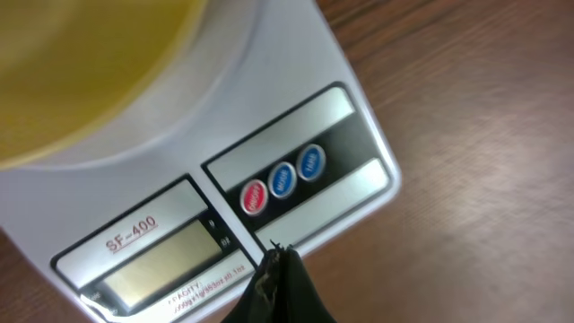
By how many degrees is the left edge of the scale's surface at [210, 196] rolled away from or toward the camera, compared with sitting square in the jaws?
9 deg toward.
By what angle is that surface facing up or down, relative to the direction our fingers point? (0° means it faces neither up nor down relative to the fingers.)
13 deg up.
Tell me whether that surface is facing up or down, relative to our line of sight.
Down.
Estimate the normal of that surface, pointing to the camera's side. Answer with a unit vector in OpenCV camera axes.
[0.16, 0.22, -0.96]
